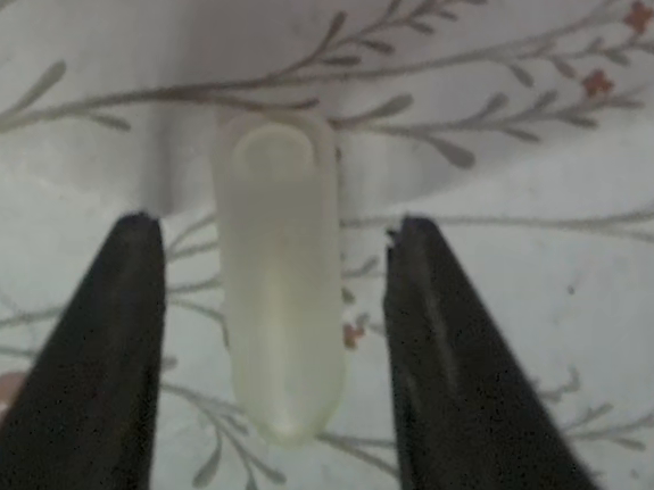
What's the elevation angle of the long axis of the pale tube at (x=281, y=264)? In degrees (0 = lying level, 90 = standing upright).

10 degrees.

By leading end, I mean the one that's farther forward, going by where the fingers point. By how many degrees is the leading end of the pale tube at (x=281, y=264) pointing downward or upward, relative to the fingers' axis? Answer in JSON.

{"direction": "up", "degrees": 71}

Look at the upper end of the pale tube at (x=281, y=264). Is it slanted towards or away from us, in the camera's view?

Towards.

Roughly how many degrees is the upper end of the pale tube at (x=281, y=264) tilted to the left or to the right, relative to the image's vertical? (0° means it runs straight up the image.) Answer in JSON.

{"direction": "left", "degrees": 2}

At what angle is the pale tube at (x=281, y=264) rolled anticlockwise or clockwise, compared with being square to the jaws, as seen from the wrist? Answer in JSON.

{"direction": "anticlockwise", "degrees": 2}

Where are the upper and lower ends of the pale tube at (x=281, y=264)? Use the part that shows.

(x=275, y=111) and (x=287, y=445)

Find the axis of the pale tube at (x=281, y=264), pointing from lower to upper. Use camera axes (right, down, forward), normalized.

[-0.02, -0.82, -0.57]

